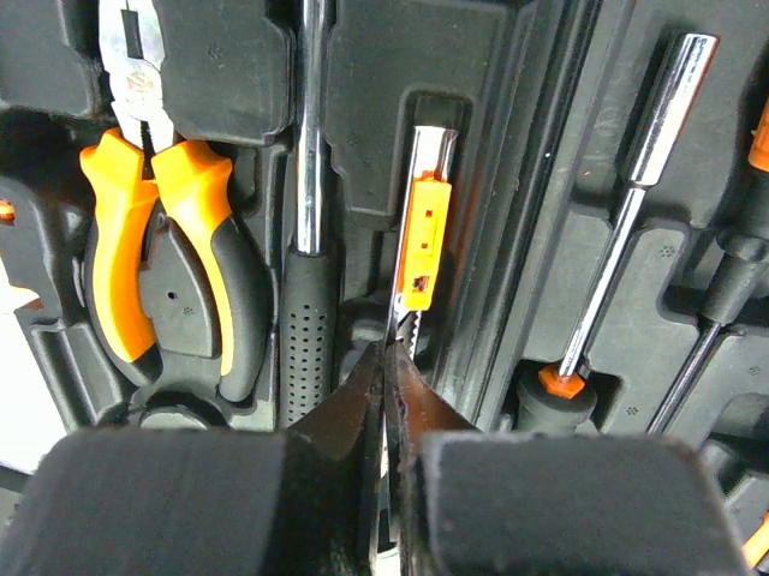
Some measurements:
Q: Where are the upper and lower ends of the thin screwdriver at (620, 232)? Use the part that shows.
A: (696, 33) and (557, 396)
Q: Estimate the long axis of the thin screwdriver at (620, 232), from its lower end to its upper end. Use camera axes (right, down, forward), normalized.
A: (0.09, -0.86, -0.51)
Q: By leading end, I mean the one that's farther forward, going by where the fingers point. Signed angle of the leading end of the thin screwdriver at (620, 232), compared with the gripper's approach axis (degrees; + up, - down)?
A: 71
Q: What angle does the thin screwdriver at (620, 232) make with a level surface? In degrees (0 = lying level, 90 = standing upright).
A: 0 degrees
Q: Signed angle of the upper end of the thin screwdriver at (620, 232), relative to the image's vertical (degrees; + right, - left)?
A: 21
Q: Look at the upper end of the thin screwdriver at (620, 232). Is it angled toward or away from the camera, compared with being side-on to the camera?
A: toward the camera
